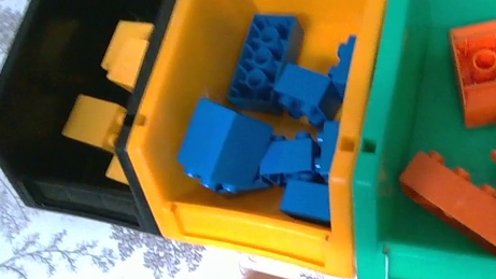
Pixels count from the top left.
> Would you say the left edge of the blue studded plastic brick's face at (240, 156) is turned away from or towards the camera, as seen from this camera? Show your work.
Normal (right, down, forward): (0.61, 0.29, -0.74)
Result: towards
